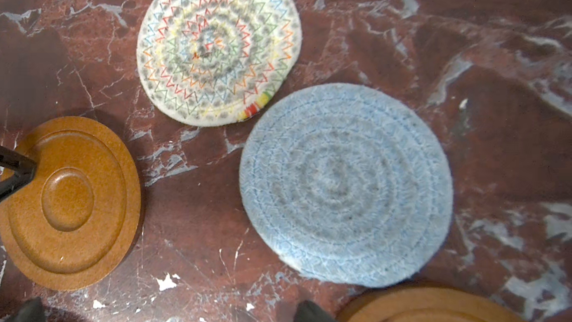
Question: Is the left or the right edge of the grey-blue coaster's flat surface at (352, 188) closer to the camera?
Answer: left

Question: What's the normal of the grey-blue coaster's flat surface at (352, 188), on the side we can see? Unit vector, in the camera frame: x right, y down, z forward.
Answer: x=0.16, y=-0.10, z=-0.98

